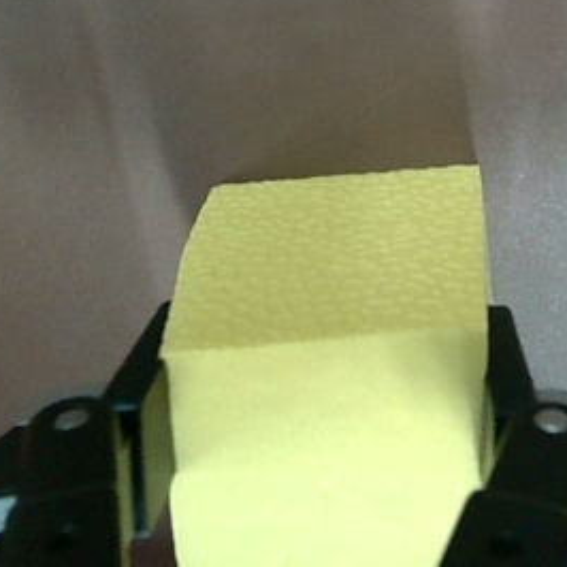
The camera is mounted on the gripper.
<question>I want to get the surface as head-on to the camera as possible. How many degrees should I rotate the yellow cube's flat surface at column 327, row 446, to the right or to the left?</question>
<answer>Turn it 5 degrees right.</answer>
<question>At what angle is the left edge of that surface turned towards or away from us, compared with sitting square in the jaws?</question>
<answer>1 degree away.</answer>
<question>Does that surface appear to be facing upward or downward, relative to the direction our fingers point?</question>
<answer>Down.</answer>
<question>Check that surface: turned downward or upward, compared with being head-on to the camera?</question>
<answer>Down.</answer>
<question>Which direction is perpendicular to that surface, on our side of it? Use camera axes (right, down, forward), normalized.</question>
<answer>[-0.12, 0.51, -0.85]</answer>
